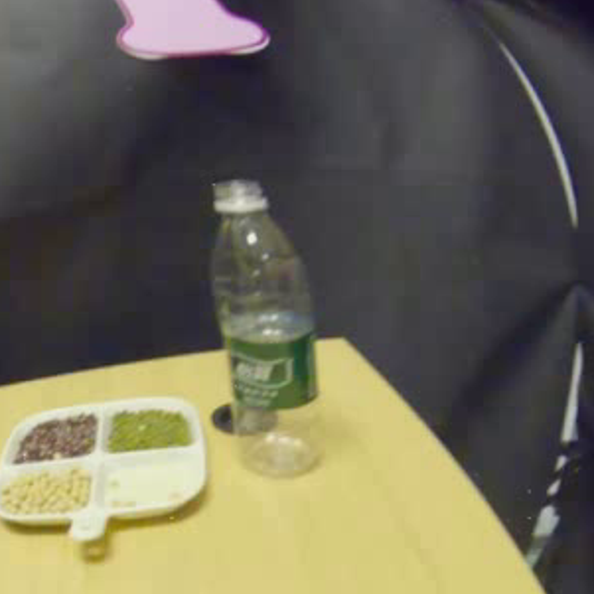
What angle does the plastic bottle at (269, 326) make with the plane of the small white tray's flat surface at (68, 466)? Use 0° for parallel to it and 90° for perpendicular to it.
76°
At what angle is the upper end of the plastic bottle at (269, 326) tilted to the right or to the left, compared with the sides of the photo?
8° to the left
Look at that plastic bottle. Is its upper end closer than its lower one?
yep
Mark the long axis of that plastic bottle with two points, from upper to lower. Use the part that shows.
(238, 180) and (281, 476)
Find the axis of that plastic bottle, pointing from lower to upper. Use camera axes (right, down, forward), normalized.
(-0.06, -0.98, -0.20)
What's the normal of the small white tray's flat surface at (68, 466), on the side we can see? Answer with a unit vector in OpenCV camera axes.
(0.00, -0.91, -0.42)
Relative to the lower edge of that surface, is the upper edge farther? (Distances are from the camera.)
yep
